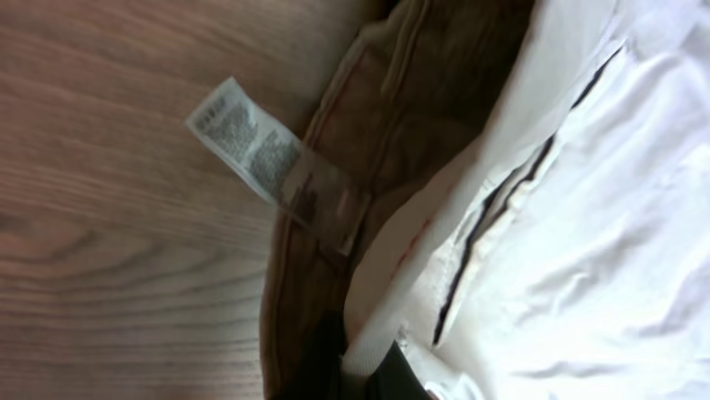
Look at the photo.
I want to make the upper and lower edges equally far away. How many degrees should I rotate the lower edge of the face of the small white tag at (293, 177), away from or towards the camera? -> Turn it towards the camera by 1 deg
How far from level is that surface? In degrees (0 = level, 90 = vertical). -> 11 deg
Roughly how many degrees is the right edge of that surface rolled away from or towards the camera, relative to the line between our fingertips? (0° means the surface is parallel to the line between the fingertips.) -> Away by 6 deg
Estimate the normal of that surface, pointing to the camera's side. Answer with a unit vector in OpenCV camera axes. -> x=0.09, y=0.09, z=-0.99
